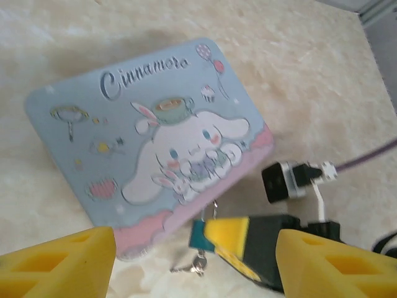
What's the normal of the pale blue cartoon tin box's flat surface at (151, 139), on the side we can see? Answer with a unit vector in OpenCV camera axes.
(0.42, -0.27, -0.86)
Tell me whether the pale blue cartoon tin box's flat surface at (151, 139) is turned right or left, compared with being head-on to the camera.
right
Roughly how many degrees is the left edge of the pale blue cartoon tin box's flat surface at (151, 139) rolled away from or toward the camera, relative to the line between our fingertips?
toward by 24°
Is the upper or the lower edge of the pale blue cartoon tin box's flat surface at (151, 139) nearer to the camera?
lower
